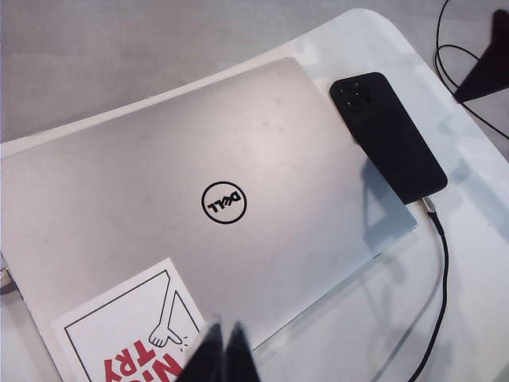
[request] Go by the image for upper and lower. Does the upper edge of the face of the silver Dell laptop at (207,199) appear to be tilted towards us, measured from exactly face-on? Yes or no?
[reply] No
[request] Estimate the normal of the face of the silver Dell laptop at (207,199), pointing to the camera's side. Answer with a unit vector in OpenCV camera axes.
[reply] (0.25, -0.38, -0.89)
